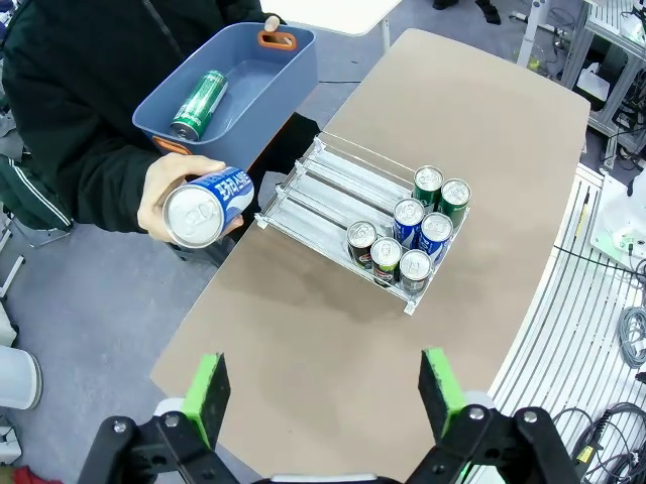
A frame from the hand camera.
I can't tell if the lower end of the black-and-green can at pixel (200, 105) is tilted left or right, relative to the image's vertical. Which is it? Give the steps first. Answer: Ends: lower (181, 138); upper (220, 72)
Result: Left.
